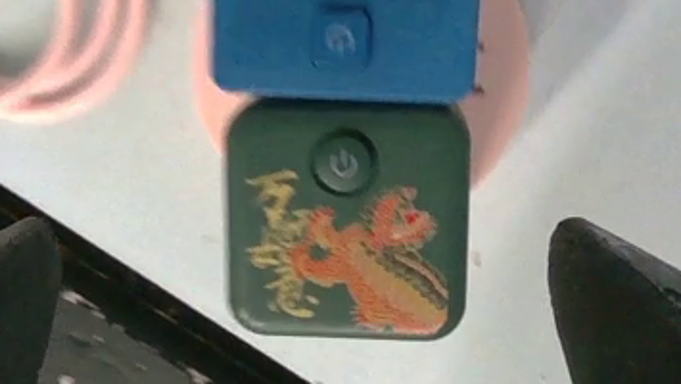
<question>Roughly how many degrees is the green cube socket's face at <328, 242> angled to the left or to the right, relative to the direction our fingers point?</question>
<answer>8 deg to the left</answer>
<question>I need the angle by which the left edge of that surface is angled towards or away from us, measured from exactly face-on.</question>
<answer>5 deg away from us</answer>
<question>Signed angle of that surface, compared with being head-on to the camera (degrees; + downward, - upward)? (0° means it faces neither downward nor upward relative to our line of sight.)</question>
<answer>17</answer>
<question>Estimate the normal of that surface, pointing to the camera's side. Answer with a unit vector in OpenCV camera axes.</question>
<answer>x=-0.07, y=0.23, z=-0.97</answer>
